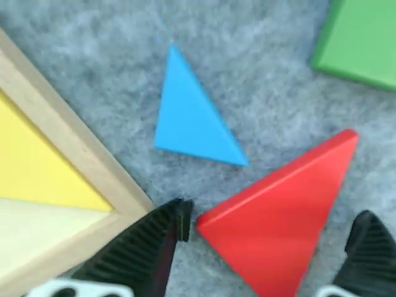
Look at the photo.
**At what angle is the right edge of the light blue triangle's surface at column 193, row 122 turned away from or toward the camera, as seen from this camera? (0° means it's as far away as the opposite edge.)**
3 deg toward

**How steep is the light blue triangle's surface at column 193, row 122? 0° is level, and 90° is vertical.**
1 deg

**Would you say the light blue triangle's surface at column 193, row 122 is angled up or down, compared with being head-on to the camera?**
down

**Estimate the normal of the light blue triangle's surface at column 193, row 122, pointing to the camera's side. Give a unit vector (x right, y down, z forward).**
[-0.04, 0.39, -0.92]

